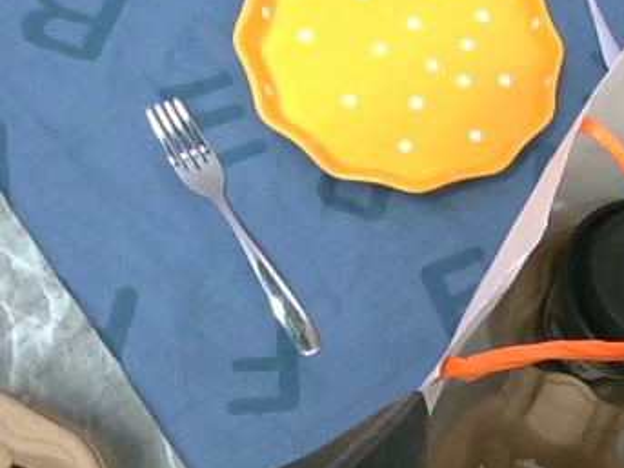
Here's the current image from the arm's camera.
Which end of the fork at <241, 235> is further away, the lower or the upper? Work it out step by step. Ends: upper <158, 103>; lower <315, 352>
Axis, lower to upper (right, down, forward): [-0.48, -0.81, 0.35]
Result: Upper
